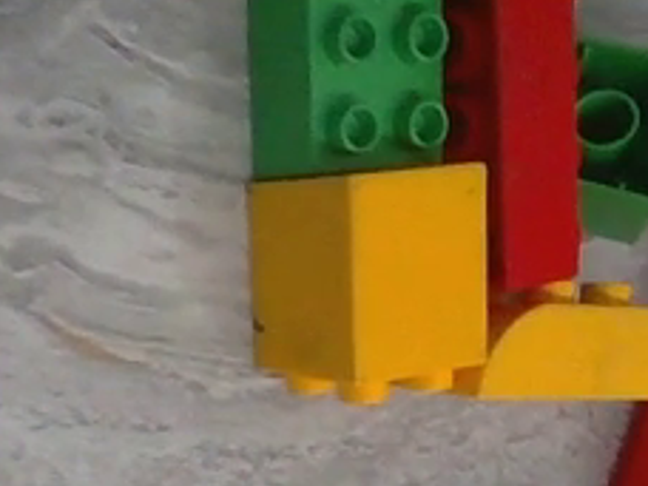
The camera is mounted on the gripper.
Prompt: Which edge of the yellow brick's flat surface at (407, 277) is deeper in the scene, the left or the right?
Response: the right edge

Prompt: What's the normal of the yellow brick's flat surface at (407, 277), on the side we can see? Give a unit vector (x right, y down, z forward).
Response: (0.58, 0.02, -0.81)

